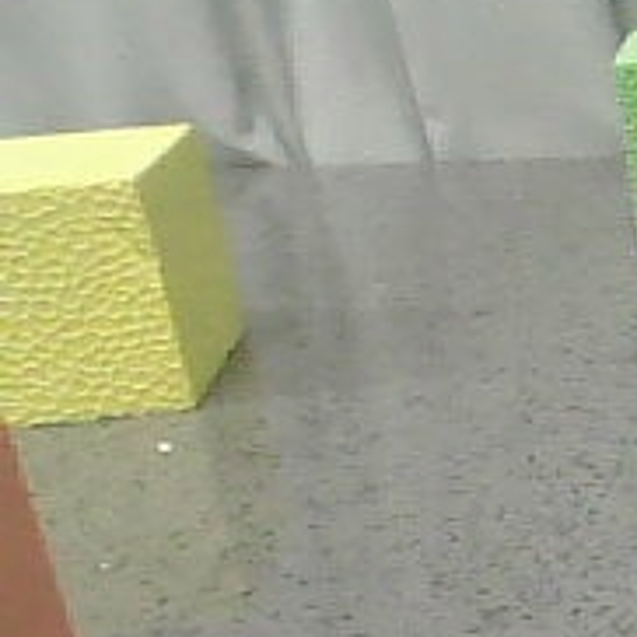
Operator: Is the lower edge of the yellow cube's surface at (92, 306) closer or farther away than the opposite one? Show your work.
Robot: Normal (right, down, forward): (-0.09, 0.32, -0.94)
Result: farther away
